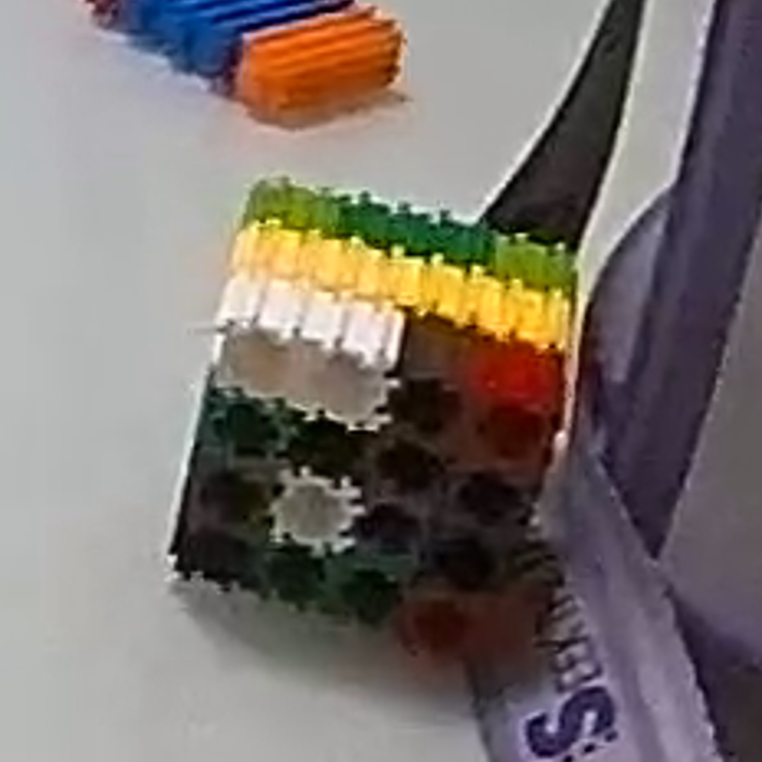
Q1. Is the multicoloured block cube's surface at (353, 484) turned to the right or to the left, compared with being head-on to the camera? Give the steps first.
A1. Normal (right, down, forward): x=-0.14, y=0.65, z=-0.74
Result: left

